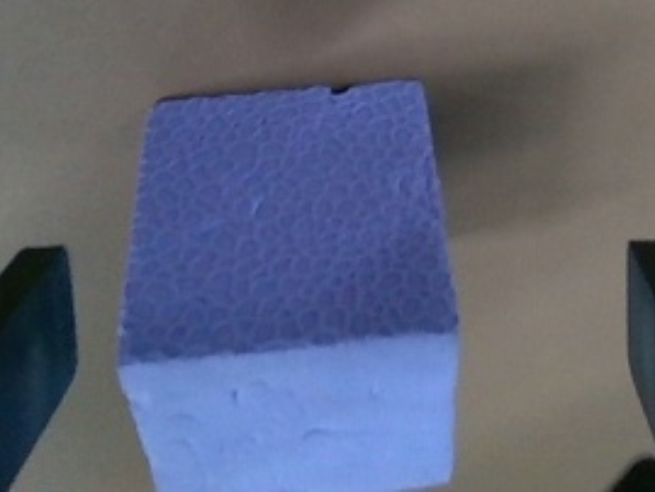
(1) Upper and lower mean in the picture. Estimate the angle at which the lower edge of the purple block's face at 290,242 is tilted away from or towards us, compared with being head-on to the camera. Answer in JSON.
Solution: {"direction": "towards", "degrees": 37}
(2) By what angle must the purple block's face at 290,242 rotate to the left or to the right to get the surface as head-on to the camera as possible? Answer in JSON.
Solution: {"turn": "right", "degrees": 5}
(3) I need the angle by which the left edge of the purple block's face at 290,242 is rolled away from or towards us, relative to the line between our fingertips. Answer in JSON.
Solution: {"direction": "towards", "degrees": 1}
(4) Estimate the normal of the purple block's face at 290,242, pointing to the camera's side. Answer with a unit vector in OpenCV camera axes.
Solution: (-0.04, -0.60, -0.80)
